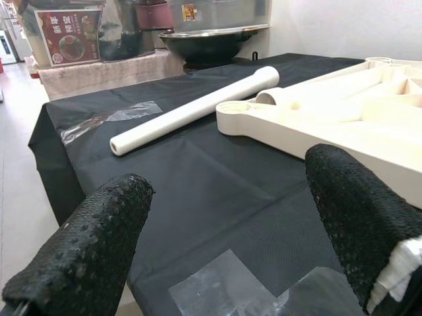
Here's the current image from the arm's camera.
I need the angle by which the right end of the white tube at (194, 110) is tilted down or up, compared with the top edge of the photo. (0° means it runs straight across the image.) 25° up.
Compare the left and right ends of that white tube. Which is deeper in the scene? The right end.
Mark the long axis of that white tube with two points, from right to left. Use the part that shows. (277, 71) and (111, 148)
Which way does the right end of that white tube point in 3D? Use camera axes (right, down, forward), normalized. (0.69, -0.44, 0.57)
